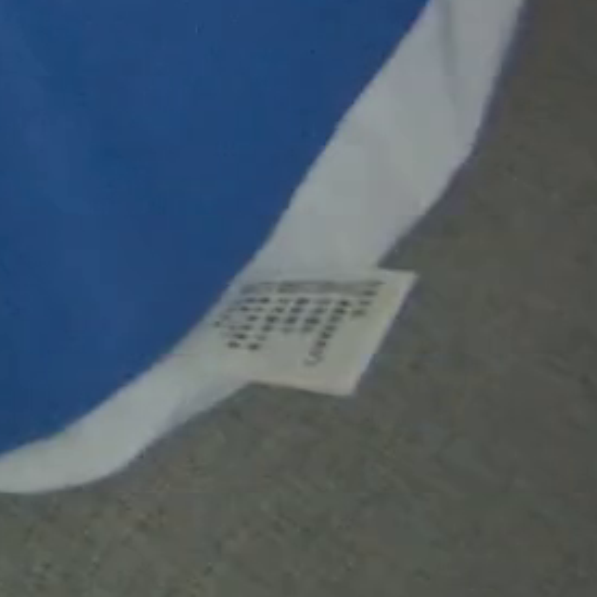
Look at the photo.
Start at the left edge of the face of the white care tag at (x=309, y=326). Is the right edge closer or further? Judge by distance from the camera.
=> further
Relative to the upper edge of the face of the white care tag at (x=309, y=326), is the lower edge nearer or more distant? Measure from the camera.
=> nearer
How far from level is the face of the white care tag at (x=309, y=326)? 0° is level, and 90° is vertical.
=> 17 deg
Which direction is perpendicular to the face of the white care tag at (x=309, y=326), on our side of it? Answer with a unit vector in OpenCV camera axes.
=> [0.46, -0.26, -0.84]
